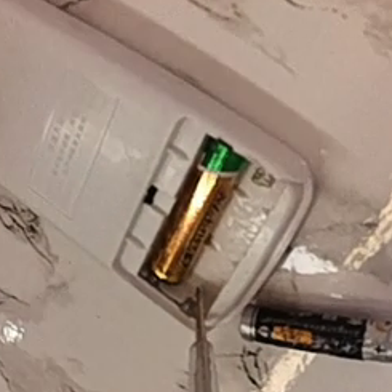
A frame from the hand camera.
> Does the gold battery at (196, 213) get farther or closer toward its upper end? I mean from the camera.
Closer.
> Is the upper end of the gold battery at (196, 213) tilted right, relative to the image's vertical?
Yes.
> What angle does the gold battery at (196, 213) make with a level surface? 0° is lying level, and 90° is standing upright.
2°.
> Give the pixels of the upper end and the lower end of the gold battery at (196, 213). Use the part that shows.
(231, 145) and (161, 281)
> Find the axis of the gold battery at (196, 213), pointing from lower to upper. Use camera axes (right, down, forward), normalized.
[0.40, -0.79, -0.47]
